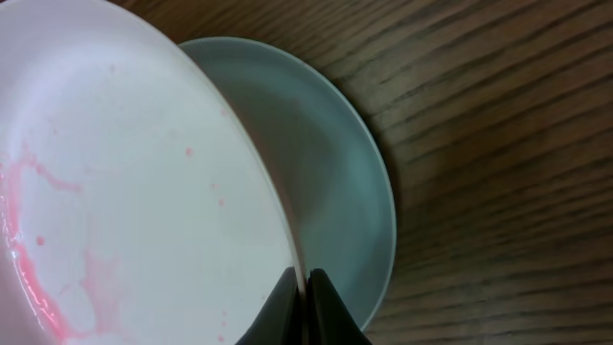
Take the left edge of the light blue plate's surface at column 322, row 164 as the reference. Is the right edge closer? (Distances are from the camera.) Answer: Yes
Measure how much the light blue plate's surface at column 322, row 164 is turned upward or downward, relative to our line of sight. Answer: 8° down
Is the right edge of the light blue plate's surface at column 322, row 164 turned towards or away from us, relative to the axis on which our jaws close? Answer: Towards
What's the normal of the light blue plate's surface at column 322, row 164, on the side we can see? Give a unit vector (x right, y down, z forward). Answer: x=-0.30, y=0.16, z=-0.94
